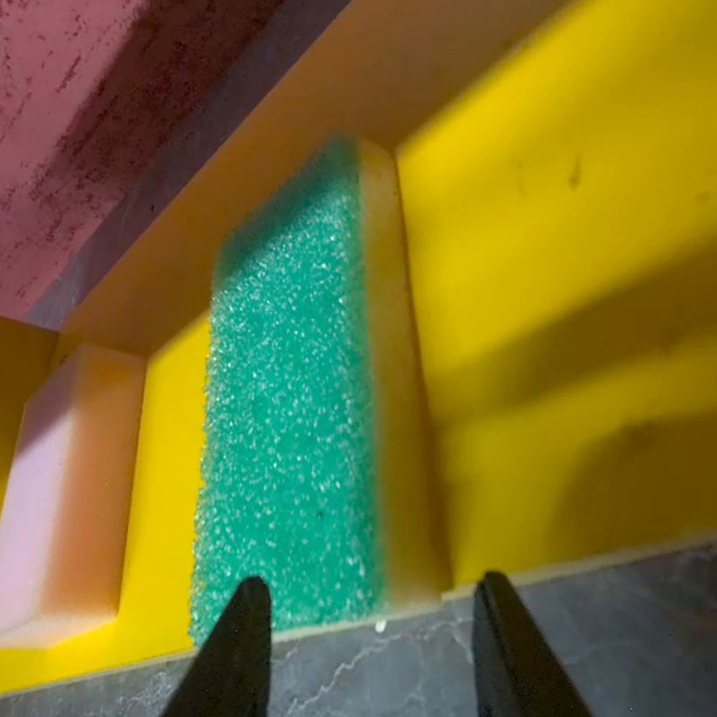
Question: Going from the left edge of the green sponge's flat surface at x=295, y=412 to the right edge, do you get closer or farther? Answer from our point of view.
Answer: closer

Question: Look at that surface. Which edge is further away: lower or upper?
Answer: the upper edge

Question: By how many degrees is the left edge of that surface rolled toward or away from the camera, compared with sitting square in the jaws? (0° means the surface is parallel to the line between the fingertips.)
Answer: away from the camera by 47°

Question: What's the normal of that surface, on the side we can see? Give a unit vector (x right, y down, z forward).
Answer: [-0.73, -0.21, -0.65]

